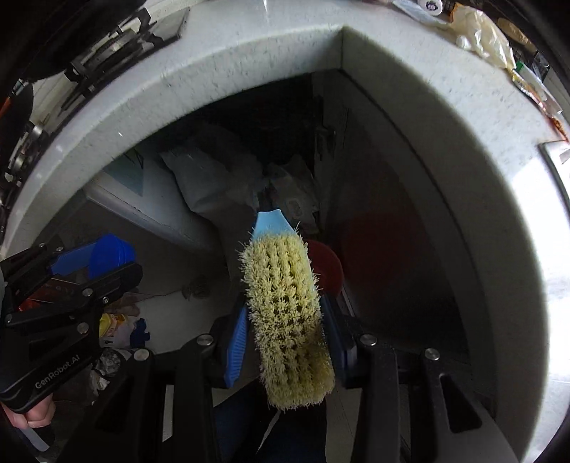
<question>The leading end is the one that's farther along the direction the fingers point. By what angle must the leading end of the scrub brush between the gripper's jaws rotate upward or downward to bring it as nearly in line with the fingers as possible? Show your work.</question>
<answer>Ends: upper (271, 215); lower (302, 407)
Axis, lower to upper (right, down, forward): x=-0.15, y=-0.87, z=0.47
Fingers: x=0.01, y=-0.20, z=0.98
Result: Turn it down by 50°.</answer>
